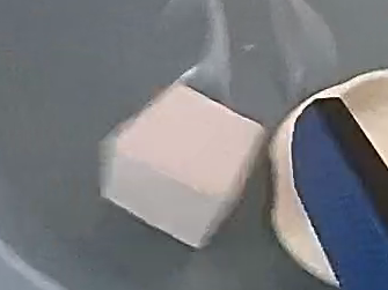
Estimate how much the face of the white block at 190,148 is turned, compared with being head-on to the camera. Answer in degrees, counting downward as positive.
-43
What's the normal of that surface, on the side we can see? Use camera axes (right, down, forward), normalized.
x=0.24, y=-0.66, z=-0.71
